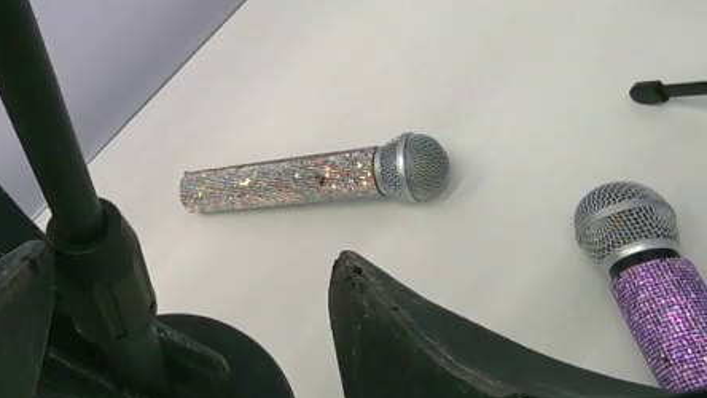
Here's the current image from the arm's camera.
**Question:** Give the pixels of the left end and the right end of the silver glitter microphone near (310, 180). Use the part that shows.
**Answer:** (180, 197) and (448, 162)

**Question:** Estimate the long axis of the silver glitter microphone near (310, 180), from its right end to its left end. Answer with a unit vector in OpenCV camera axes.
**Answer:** (-0.91, 0.10, 0.41)

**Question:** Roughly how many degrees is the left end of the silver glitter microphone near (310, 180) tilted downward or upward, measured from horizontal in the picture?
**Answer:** Down by 7°.

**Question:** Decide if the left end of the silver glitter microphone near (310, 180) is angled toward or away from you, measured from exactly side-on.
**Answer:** Away.

